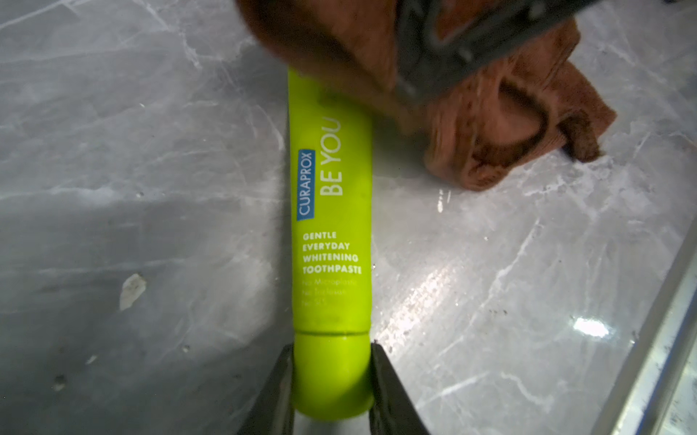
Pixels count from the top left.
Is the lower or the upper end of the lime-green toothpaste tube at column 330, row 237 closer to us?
The lower end
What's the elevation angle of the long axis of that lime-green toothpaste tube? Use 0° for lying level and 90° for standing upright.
2°
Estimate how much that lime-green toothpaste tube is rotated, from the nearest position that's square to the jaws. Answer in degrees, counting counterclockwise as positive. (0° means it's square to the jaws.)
2
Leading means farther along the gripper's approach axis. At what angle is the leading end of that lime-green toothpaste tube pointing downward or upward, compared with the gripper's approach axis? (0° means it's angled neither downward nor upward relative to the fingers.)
53° upward
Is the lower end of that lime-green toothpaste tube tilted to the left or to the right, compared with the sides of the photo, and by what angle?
2° to the right
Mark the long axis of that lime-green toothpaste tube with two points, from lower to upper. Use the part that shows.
column 335, row 419 and column 325, row 71
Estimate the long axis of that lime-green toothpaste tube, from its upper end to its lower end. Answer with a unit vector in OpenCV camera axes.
[0.04, 0.98, -0.18]
